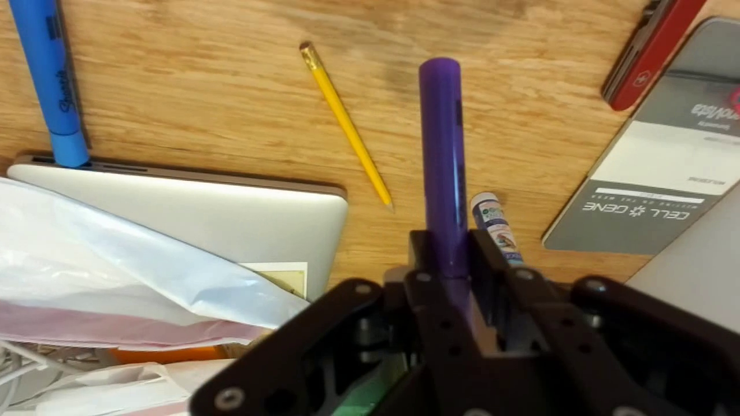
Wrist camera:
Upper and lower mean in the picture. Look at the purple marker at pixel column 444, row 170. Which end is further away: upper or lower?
The upper end.
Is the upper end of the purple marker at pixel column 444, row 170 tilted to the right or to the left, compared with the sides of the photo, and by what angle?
2° to the left.
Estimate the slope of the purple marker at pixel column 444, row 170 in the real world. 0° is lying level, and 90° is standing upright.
50°.
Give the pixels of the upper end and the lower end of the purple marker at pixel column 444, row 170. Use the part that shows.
column 440, row 57 and column 449, row 278
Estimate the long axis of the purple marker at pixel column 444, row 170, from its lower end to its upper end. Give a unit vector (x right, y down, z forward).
(-0.03, -1.00, 0.07)
